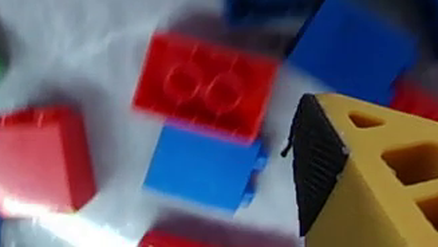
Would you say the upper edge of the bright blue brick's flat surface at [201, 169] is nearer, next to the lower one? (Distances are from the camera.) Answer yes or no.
Yes.

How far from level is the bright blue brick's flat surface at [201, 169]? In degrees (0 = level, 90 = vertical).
1 deg.

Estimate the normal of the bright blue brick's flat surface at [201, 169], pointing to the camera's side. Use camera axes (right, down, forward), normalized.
[-0.07, 0.19, -0.98]

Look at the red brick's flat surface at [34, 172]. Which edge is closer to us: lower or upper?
The upper edge.

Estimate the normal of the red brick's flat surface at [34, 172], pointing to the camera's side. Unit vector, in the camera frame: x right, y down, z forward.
[-0.04, 0.16, -0.99]

